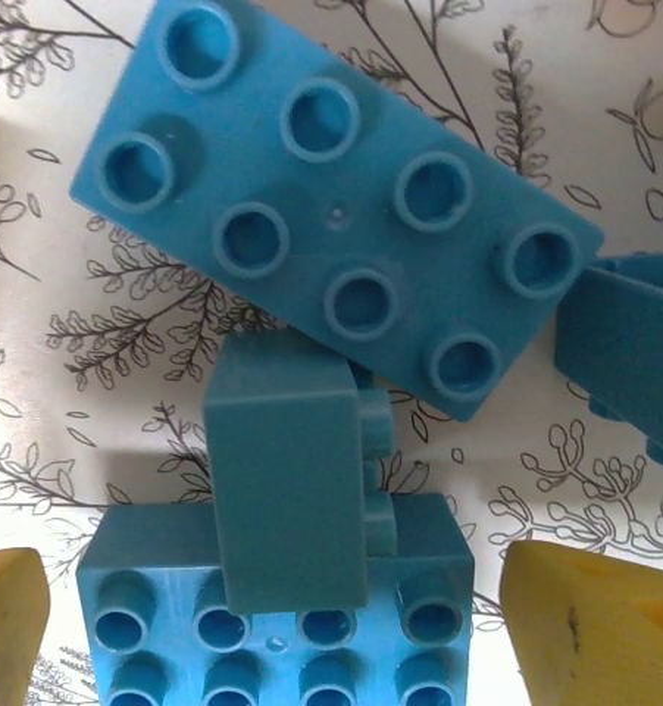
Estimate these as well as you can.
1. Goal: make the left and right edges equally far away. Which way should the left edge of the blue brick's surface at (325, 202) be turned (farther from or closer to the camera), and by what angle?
turn it farther from the camera by 3°
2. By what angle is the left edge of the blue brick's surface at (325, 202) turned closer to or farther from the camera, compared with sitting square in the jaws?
farther by 2°
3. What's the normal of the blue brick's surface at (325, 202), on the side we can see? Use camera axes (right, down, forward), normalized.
[0.07, 0.28, -0.96]
